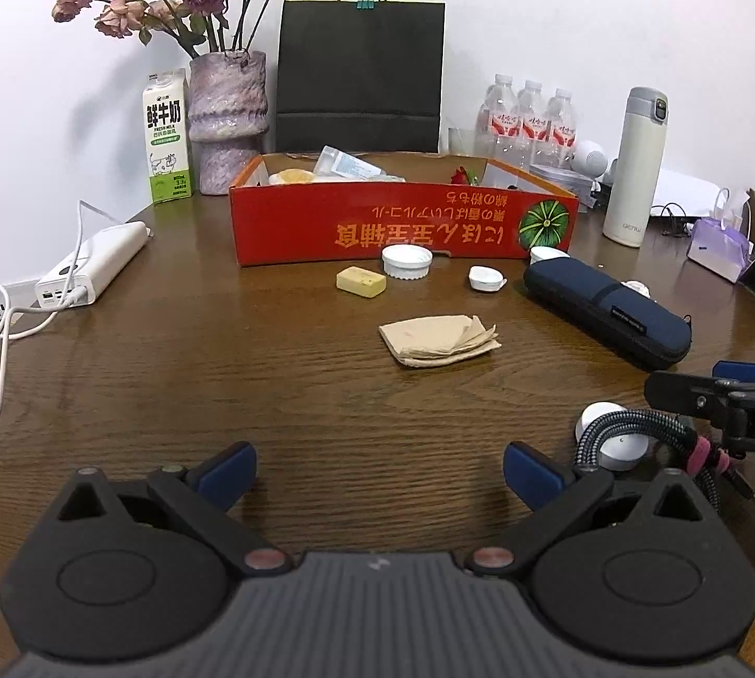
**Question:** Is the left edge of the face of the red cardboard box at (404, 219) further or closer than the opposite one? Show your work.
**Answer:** Normal (right, down, forward): x=0.16, y=0.61, z=-0.78
Result: Closer.

